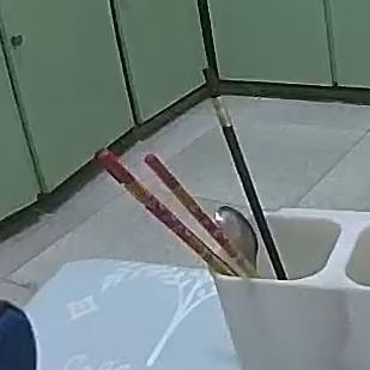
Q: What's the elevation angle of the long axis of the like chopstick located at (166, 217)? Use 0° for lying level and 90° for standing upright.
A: 60°
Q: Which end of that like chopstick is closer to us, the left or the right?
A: left
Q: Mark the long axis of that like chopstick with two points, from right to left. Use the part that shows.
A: (235, 280) and (98, 152)
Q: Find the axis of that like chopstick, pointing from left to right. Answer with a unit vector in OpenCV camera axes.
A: (0.61, 0.60, 0.52)
